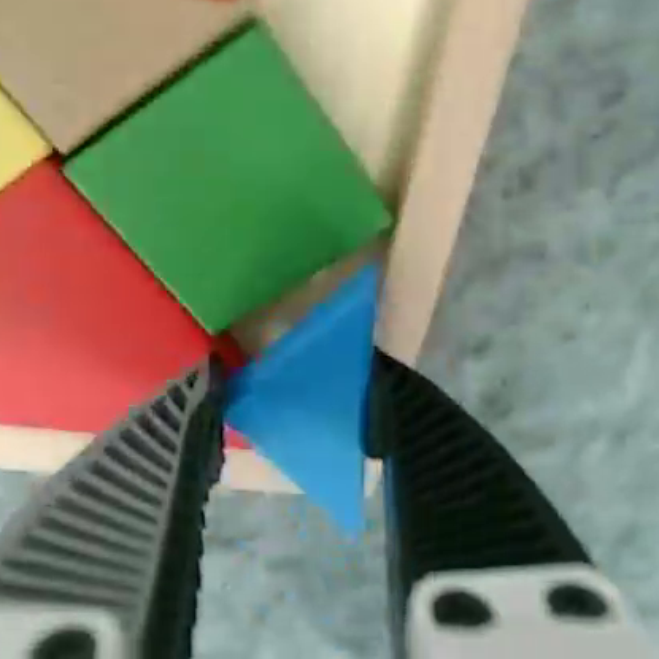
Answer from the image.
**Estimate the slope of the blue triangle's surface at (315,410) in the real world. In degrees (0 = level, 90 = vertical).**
5 degrees.

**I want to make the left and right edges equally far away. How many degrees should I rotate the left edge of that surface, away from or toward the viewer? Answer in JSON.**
{"turn": "toward", "degrees": 2}

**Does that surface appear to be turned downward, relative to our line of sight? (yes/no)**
Yes.

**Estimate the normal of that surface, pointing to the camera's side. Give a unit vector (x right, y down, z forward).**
x=-0.02, y=0.48, z=-0.88

